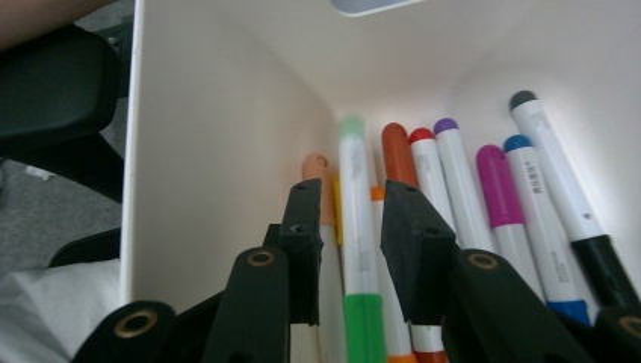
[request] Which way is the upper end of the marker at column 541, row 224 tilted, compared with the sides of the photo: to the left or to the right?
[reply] To the left
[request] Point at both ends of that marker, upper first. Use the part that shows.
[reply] column 516, row 135 and column 570, row 324
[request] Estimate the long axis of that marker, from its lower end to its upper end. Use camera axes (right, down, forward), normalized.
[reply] (-0.09, -0.95, 0.28)
